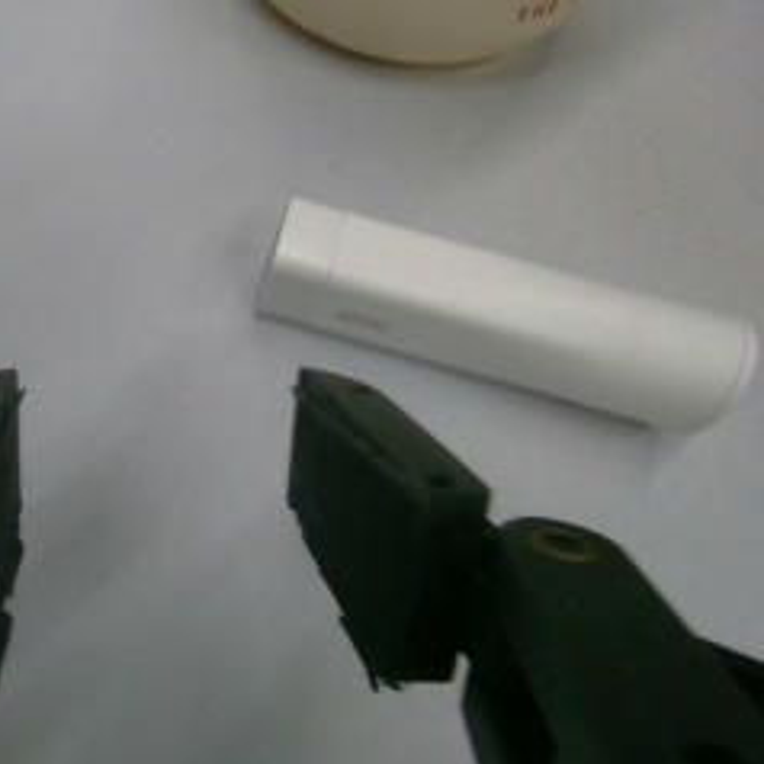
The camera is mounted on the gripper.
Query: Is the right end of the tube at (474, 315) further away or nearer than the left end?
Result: further away
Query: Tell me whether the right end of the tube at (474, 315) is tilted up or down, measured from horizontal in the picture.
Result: down
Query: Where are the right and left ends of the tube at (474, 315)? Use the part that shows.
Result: (743, 392) and (268, 256)
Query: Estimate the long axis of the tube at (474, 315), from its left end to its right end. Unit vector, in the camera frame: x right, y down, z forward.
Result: [0.92, 0.30, 0.26]
